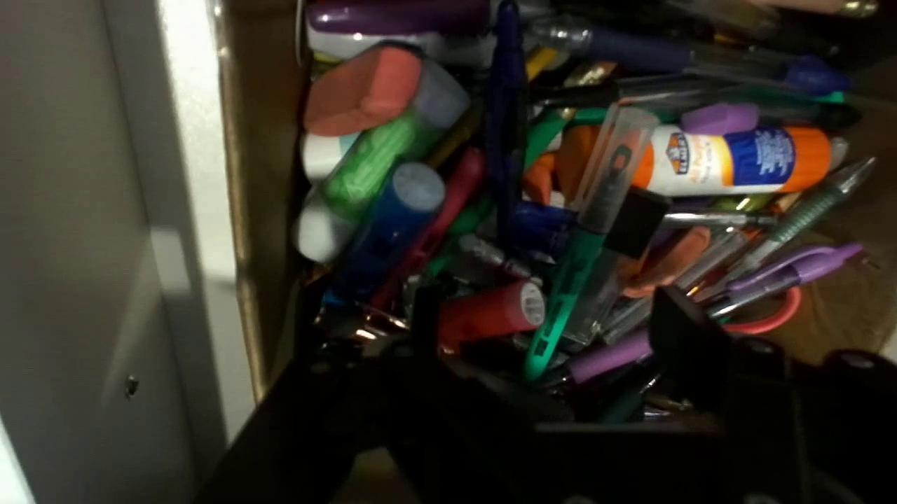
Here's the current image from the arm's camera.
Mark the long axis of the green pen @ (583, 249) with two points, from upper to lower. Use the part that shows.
(640, 109) and (530, 381)
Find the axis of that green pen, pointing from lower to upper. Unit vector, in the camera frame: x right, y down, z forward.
x=0.18, y=-0.81, z=-0.55
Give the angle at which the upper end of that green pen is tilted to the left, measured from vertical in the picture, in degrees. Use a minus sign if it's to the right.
-22
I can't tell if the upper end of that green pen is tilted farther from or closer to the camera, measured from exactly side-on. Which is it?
closer to the camera
